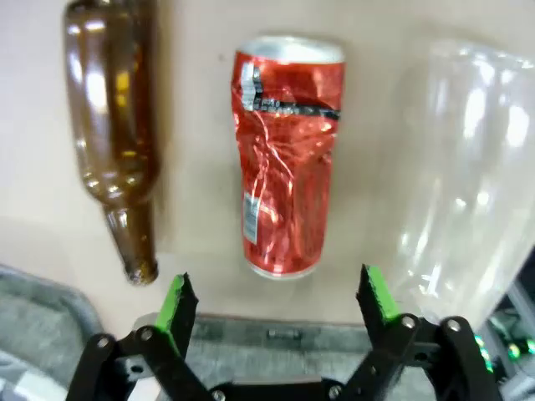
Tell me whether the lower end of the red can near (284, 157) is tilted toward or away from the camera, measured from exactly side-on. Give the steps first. Ends: lower (283, 278); upper (283, 36)
Axis, upper to lower (right, down, forward): [0.02, 0.87, 0.49]
Result: away
